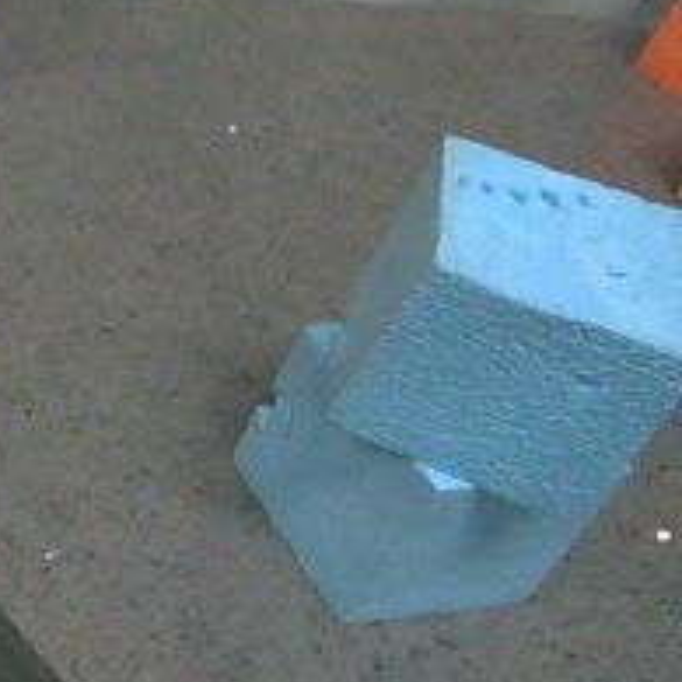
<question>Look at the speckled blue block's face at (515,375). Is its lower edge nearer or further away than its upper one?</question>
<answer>further away</answer>
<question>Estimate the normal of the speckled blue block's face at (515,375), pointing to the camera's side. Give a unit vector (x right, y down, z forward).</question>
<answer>x=-0.12, y=0.60, z=-0.79</answer>
